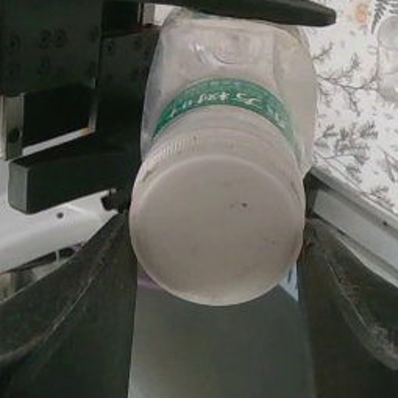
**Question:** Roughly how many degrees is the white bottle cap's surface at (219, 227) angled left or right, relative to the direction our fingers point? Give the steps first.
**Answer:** Normal (right, down, forward): (-0.04, 0.39, -0.92)
Fingers: (0.03, -0.81, 0.58)
Result: 0°

